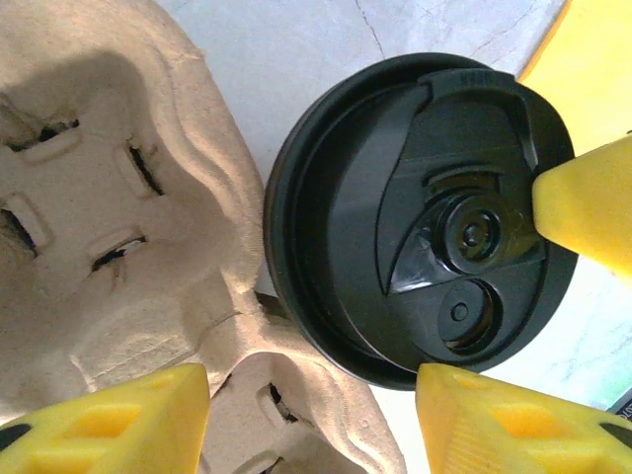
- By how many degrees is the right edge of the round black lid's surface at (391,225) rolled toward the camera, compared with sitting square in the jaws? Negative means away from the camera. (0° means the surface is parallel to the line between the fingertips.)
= -17
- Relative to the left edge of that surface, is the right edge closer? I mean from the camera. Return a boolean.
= false
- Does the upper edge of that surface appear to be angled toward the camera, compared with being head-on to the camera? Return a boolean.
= true
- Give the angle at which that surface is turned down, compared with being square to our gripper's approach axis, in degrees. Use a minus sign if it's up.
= -17
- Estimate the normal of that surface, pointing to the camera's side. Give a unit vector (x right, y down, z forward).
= (0.31, 0.15, -0.94)
